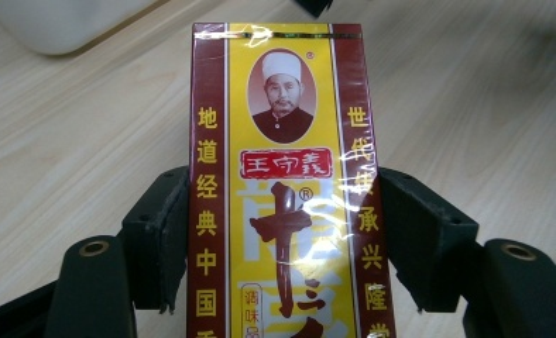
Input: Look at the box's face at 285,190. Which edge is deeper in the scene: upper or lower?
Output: Upper
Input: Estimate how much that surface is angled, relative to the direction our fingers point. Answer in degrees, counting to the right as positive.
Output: 3
